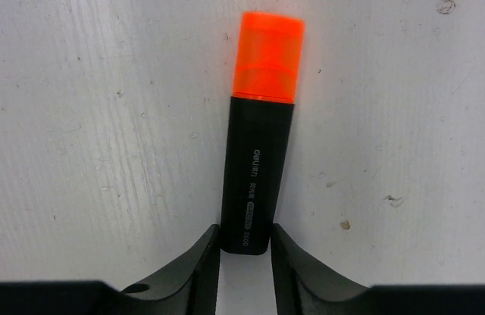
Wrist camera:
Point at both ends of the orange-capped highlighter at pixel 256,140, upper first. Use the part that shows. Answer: 275,14 and 239,253
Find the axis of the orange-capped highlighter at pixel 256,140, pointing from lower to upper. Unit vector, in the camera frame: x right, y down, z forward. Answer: (0.13, -0.97, -0.22)
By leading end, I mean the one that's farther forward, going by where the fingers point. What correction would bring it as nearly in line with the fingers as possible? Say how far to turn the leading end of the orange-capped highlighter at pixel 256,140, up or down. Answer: turn it 58 deg down
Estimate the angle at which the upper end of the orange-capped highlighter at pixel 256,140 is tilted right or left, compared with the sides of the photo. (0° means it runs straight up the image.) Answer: 8 deg right
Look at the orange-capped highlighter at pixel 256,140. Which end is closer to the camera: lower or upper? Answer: upper
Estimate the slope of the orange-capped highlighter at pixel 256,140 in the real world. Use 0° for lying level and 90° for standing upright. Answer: 1 deg
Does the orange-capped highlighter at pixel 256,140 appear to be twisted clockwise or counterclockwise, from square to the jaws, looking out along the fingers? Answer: clockwise
